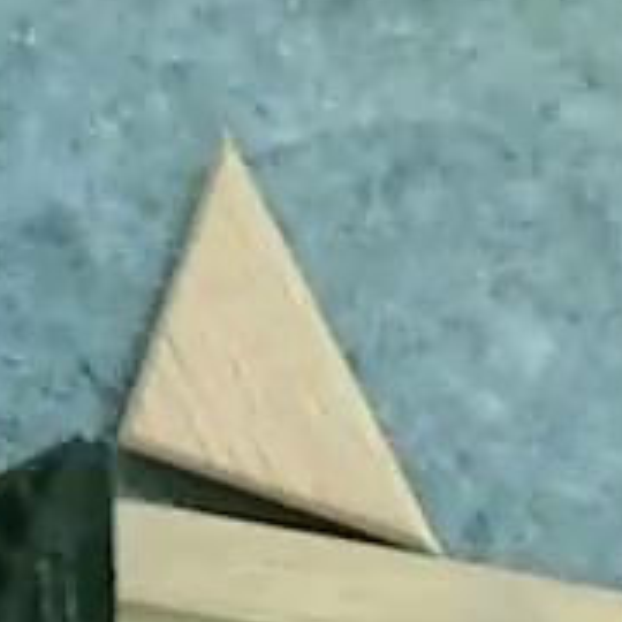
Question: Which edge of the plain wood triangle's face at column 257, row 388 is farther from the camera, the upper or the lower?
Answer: Upper.

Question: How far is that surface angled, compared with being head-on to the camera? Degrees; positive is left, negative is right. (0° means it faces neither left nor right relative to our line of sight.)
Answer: -6

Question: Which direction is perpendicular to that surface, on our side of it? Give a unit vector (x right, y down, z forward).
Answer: x=0.14, y=-0.22, z=-0.97

